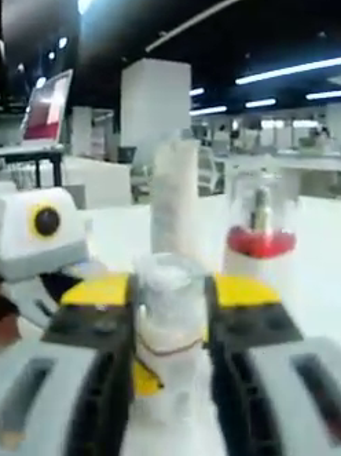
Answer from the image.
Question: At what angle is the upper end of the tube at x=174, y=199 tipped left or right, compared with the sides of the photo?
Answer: 1° right

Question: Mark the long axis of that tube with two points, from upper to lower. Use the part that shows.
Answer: x=175, y=138 and x=173, y=260

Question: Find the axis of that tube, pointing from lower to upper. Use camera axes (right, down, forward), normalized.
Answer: x=0.02, y=-0.98, z=-0.21

